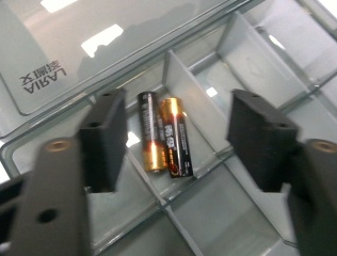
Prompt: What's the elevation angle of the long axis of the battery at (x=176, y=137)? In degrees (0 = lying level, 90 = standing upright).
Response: 0 deg

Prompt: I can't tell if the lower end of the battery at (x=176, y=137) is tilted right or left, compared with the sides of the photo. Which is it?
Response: right

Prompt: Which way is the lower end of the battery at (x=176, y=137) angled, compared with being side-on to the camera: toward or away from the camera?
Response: toward

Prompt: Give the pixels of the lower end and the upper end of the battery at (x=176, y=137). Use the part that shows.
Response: (x=182, y=176) and (x=170, y=98)

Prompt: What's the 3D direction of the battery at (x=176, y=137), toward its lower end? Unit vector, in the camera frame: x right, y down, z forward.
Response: (0.13, 0.96, -0.25)

